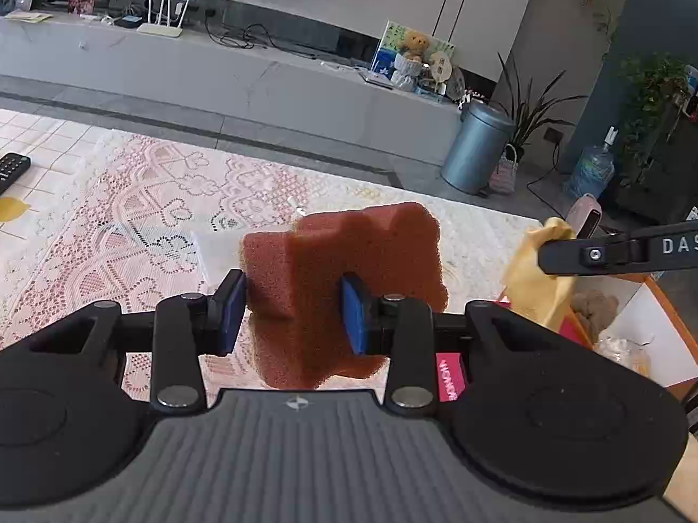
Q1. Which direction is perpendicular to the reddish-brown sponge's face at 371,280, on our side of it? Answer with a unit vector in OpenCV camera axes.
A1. (0.72, 0.04, -0.70)

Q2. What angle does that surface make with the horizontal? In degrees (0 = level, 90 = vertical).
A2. 51 degrees

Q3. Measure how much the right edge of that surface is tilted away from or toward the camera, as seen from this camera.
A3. 49 degrees away

